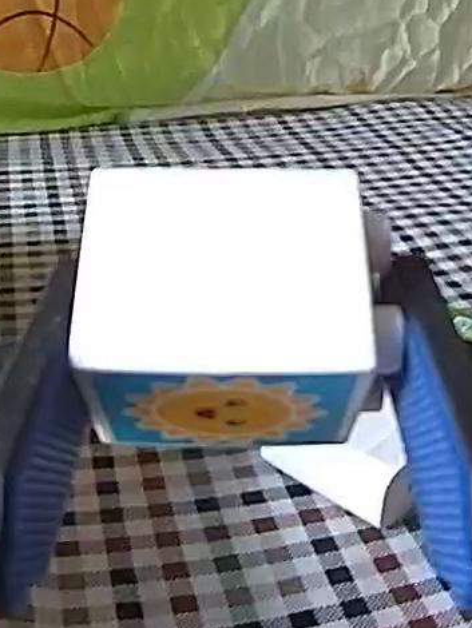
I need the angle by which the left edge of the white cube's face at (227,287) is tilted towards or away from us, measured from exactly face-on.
Away from us by 1°.

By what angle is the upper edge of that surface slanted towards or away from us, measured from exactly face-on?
Away from us by 27°.

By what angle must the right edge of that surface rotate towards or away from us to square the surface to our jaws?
Turn it away from us by 1°.

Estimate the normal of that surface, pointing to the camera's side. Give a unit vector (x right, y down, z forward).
(-0.01, -0.43, -0.90)

